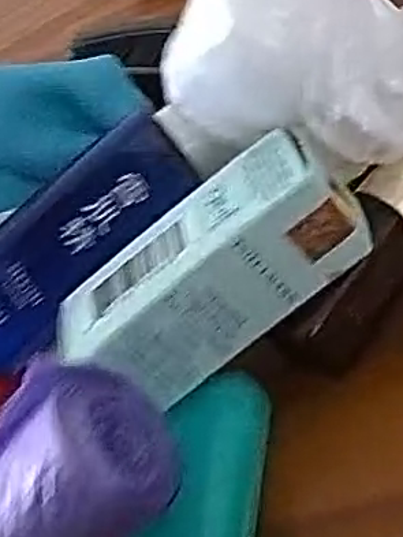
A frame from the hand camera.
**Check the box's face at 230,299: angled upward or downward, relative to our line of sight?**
Downward

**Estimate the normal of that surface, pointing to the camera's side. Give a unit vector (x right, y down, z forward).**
(0.13, 0.52, -0.85)

